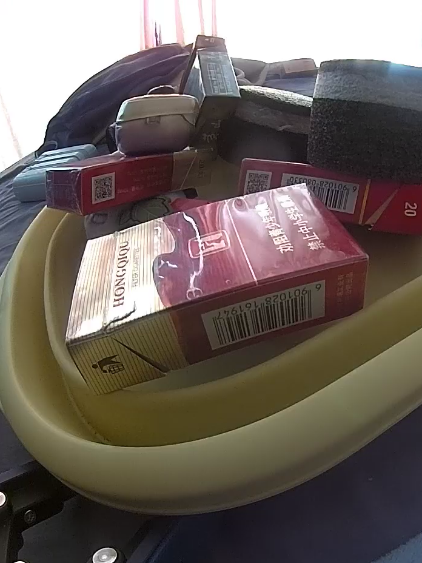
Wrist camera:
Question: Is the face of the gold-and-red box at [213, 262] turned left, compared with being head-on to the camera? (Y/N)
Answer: Y

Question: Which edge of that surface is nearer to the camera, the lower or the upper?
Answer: the lower edge

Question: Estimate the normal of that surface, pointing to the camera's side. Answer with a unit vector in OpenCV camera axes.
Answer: x=-0.22, y=-0.75, z=-0.62

